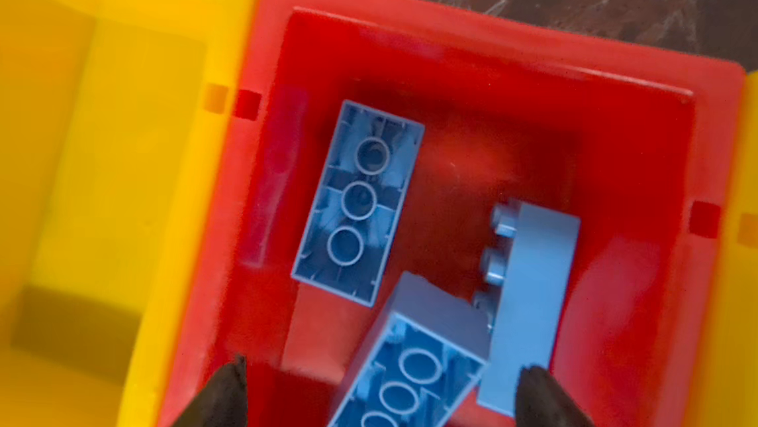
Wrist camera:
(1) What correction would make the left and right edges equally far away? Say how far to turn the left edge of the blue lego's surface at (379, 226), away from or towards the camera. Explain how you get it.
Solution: Normal (right, down, forward): [-0.06, 0.08, -1.00]
Result: turn it towards the camera by 3°
